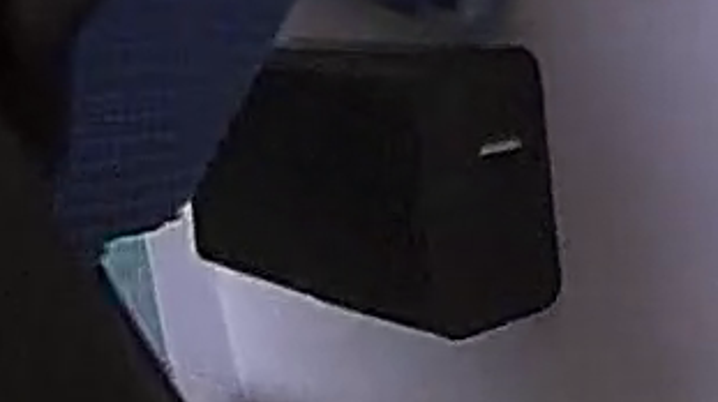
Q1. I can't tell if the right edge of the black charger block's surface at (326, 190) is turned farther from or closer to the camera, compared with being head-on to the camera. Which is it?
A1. Closer

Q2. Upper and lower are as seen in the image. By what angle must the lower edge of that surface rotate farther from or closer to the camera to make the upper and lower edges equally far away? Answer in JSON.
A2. {"turn": "closer", "degrees": 11}

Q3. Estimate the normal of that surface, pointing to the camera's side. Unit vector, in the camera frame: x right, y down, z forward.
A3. x=-0.68, y=0.15, z=-0.71

